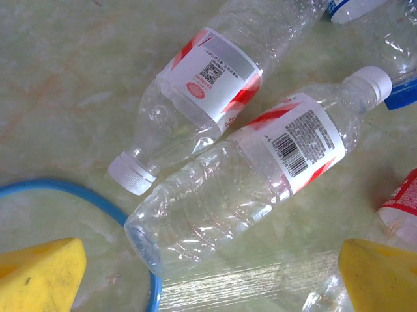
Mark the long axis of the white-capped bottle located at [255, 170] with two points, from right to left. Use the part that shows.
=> [383, 71] and [140, 258]
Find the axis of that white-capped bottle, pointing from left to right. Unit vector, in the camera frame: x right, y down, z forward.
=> [0.80, -0.60, 0.08]
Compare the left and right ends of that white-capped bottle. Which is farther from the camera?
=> The right end
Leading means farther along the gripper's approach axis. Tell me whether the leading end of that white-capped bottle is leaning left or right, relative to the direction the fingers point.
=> Right
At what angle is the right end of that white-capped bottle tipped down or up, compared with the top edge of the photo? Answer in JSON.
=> {"direction": "up", "degrees": 38}
